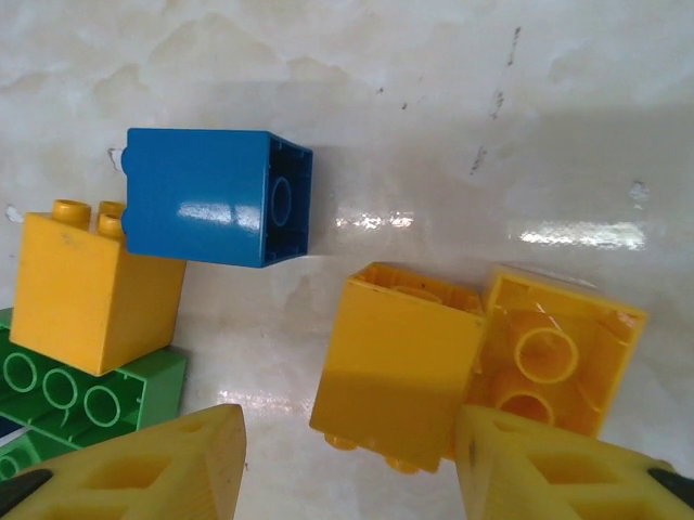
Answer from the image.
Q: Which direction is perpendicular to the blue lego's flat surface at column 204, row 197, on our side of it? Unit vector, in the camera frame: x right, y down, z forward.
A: [-0.23, 0.12, -0.97]
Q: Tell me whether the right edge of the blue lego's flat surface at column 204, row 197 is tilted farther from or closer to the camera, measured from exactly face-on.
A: closer
